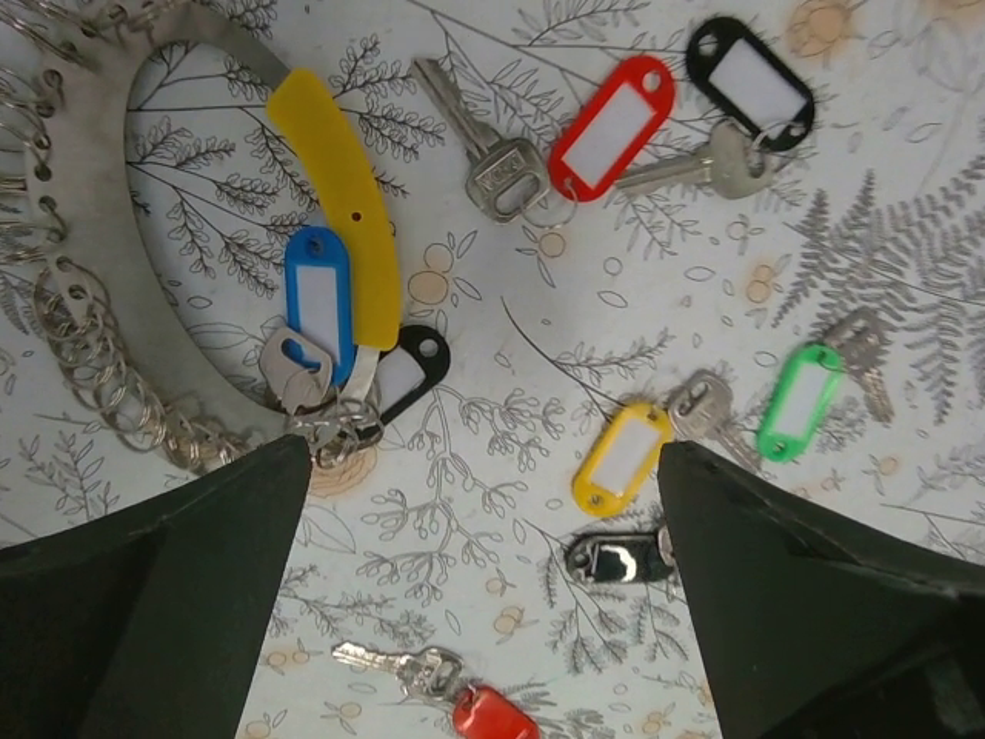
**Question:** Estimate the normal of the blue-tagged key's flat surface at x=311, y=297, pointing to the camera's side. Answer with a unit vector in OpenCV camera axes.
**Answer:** (-0.05, 0.37, -0.93)

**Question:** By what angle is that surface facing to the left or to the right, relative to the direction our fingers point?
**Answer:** 3 degrees to the left

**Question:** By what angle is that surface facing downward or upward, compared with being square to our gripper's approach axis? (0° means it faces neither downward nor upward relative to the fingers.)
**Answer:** 28 degrees upward

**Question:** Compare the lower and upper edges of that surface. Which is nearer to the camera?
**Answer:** the upper edge

